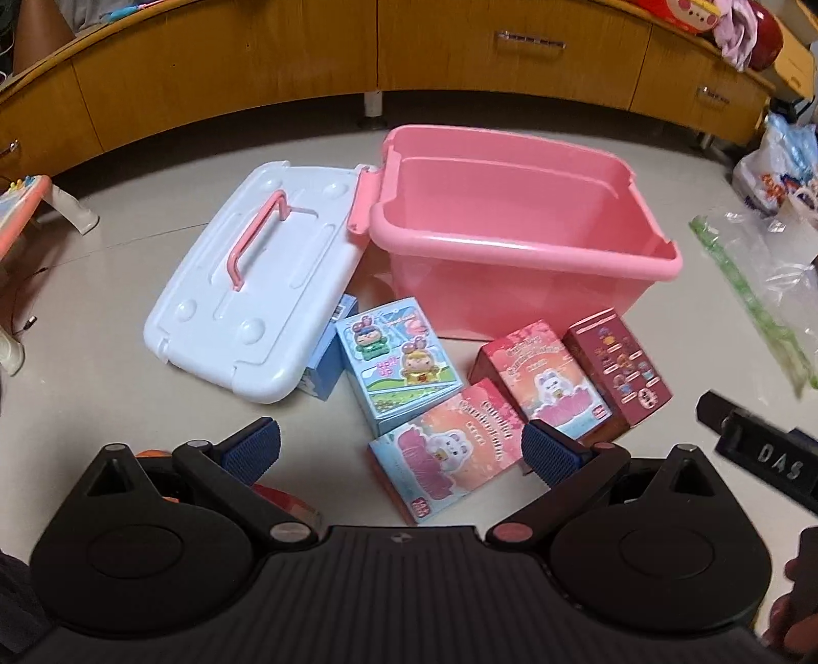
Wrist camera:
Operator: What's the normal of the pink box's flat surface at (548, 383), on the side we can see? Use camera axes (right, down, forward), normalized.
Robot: [0.03, -0.56, -0.83]
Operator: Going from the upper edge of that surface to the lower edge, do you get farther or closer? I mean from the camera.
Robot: closer
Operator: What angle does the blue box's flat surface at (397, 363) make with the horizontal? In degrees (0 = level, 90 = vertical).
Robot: 1°
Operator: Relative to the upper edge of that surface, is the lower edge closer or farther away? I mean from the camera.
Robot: closer
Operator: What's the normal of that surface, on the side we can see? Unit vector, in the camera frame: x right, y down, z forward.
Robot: [0.05, -0.55, -0.83]
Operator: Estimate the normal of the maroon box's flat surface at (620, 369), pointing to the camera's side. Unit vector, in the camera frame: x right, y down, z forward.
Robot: [0.02, -0.53, -0.85]
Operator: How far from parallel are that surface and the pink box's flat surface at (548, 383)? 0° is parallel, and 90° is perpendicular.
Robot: 2°
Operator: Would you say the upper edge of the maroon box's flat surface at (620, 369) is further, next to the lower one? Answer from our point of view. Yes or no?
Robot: yes
